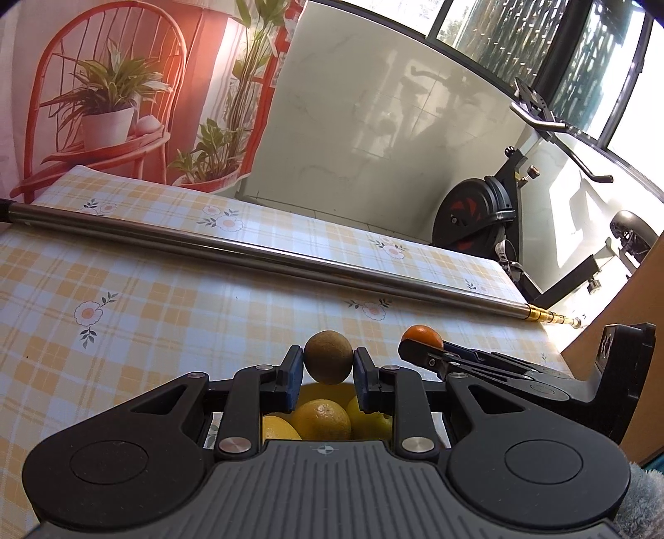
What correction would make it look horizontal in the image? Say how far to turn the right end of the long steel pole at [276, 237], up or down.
Turn it 12 degrees up.
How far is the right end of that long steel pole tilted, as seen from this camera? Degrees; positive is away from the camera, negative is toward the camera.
13
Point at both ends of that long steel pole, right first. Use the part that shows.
[542, 304] and [13, 189]
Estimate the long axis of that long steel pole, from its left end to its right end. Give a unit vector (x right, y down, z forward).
(0.94, 0.20, 0.28)
